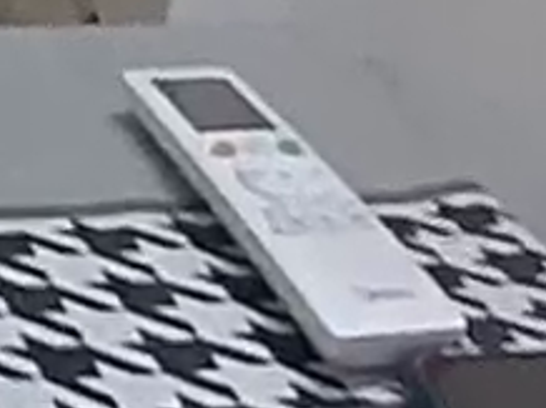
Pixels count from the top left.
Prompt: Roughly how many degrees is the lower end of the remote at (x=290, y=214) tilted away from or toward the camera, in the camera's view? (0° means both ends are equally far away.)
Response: Toward by 52°

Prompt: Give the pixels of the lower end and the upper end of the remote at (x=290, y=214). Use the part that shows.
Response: (x=427, y=381) and (x=144, y=53)

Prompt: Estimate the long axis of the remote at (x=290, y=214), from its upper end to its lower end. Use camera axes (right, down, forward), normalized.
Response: (0.43, 0.45, -0.78)

